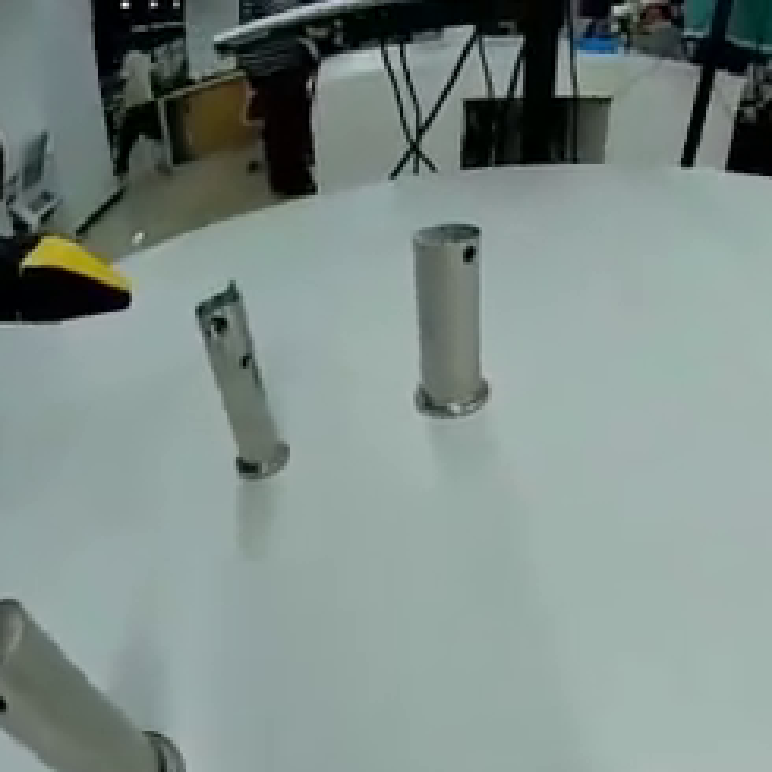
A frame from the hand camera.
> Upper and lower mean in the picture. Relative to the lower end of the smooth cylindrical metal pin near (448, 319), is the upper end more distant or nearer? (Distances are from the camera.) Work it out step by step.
Ends: upper (446, 224); lower (452, 415)
Axis, lower to upper (right, down, forward): x=-0.13, y=-0.84, z=-0.53
Result: nearer
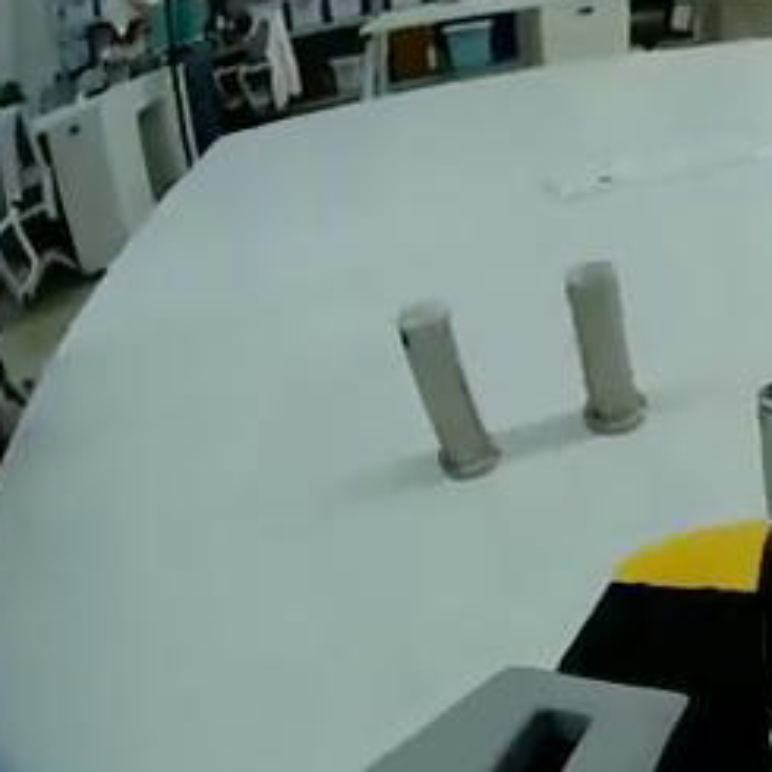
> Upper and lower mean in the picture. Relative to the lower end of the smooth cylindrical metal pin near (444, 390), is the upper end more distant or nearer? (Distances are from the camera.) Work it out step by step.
Ends: upper (416, 303); lower (477, 476)
Axis, lower to upper (right, down, forward): x=-0.31, y=-0.80, z=-0.51
Result: nearer
